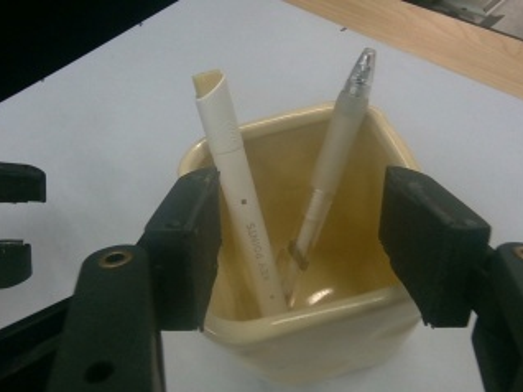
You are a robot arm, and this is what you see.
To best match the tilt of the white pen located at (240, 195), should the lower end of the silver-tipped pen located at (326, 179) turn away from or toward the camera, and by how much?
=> Turn it toward the camera by 3°
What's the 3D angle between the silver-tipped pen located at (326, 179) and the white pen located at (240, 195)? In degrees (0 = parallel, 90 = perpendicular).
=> 27°
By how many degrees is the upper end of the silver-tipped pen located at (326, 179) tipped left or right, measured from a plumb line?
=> Right by 21°
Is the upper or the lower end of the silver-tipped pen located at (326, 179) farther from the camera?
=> The lower end
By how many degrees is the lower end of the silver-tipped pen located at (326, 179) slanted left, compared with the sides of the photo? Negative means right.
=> 19
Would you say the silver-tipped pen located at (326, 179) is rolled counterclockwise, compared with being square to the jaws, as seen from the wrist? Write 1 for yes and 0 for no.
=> 0
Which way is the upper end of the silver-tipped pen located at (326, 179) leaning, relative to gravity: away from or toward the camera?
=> Away from the camera
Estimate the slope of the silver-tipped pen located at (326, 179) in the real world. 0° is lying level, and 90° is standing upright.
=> 57°
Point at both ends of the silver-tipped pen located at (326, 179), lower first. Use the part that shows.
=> (284, 301) and (370, 49)
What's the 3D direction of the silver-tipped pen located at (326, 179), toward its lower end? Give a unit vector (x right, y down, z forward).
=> [-0.21, 0.84, 0.50]
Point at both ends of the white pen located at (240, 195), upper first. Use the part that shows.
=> (204, 72) and (276, 315)
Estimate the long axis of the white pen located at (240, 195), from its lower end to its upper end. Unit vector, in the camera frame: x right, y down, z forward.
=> [-0.24, -0.89, -0.37]
